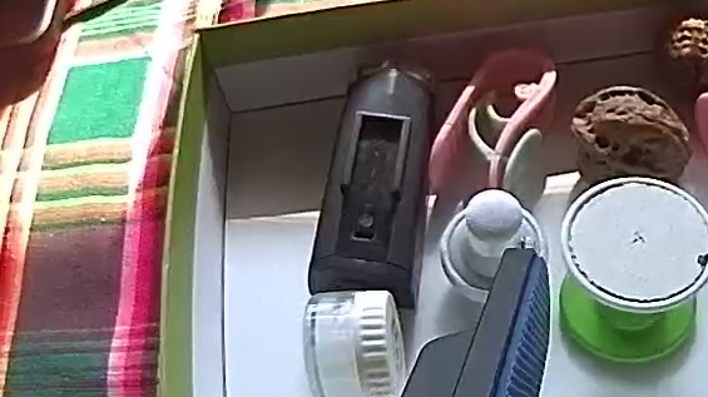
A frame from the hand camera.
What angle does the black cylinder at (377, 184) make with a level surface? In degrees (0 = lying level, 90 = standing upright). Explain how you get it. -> Ends: lower (362, 305); upper (396, 64)
Axis, upper to lower (right, down, forward): x=-0.14, y=0.86, z=-0.48
Up: x=-0.18, y=-0.57, z=-0.80
Result: 5°
